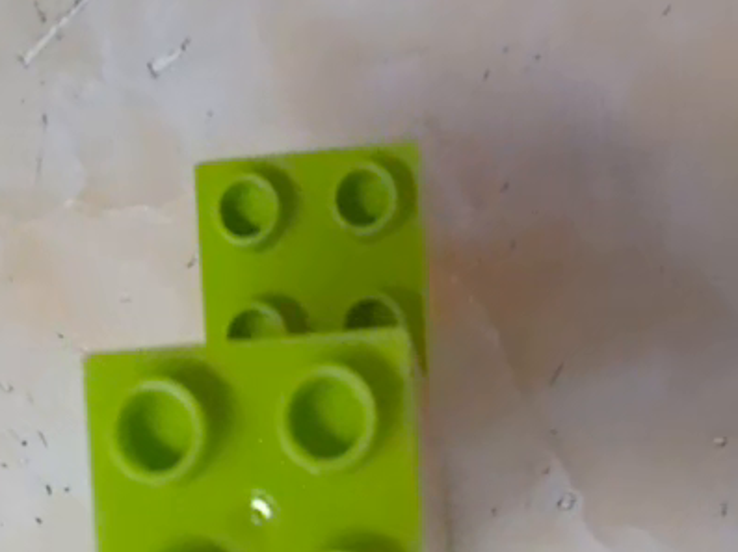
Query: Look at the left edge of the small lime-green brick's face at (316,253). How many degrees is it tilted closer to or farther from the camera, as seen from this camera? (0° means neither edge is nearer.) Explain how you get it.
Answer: Normal (right, down, forward): (-0.13, -0.19, -0.97)
Result: 10° farther from the camera
